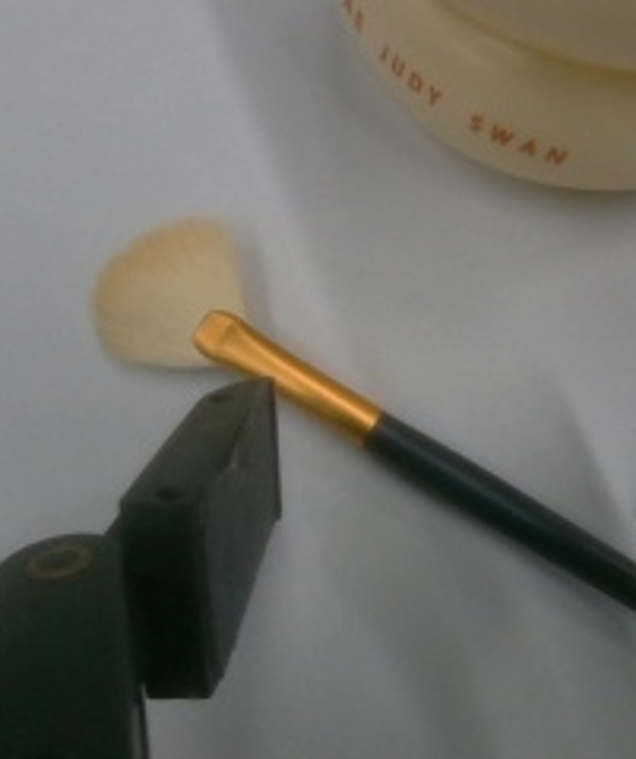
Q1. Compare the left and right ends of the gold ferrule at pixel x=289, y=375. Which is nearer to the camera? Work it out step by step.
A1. Ends: left x=200, y=323; right x=374, y=425
Axis, right to left (right, down, forward): [-0.85, -0.50, 0.16]
Result: the right end

